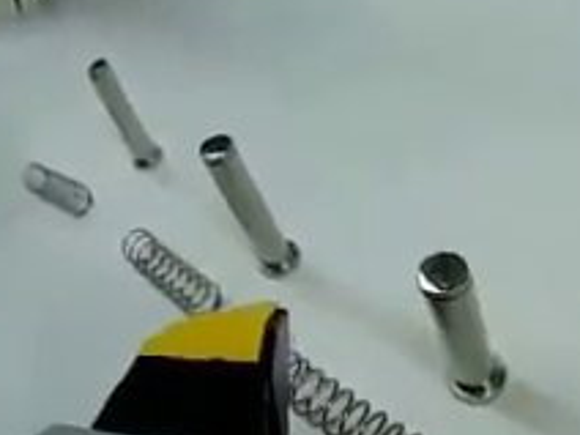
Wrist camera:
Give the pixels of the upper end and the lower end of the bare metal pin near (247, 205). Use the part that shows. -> (210, 137) and (288, 272)
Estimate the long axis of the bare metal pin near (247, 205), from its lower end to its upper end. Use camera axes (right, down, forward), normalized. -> [-0.34, -0.65, -0.68]
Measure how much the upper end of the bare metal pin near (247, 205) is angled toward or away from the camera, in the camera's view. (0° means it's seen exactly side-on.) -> 41° toward
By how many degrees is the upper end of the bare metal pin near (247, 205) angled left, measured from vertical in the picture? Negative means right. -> 30
